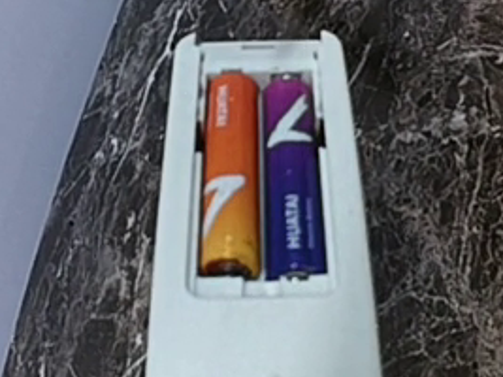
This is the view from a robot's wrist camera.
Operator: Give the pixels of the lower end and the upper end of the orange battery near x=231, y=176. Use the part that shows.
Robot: x=232, y=278 and x=230, y=74
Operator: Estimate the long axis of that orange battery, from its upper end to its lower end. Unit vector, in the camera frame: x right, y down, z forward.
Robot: x=0.03, y=0.81, z=-0.59
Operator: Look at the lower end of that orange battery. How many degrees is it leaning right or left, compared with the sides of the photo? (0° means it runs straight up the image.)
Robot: 1° right
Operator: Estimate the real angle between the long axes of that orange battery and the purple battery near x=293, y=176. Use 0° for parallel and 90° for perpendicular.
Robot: 2°
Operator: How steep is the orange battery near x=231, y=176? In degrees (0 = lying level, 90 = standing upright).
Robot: 1°
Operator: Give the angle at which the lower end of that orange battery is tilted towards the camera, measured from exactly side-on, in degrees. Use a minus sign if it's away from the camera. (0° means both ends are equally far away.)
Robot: 38
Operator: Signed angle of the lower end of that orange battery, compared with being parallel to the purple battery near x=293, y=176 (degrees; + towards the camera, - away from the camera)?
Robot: 0
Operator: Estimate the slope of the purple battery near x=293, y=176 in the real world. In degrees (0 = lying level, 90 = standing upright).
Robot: 3°
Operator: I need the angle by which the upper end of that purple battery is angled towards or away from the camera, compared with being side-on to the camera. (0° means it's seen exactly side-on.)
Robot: 38° away
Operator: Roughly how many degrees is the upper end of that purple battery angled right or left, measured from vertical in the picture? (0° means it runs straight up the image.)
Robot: 2° left
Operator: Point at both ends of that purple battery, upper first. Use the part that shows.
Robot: x=289, y=76 and x=296, y=276
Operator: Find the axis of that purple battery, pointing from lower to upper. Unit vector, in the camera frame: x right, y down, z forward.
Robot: x=0.01, y=-0.81, z=0.59
